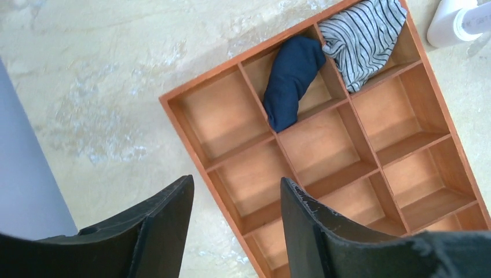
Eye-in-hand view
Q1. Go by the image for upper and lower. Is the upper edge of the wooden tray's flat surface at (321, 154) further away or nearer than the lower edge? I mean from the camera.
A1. nearer

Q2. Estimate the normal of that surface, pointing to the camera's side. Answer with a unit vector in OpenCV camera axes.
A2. [0.02, 0.14, -0.99]

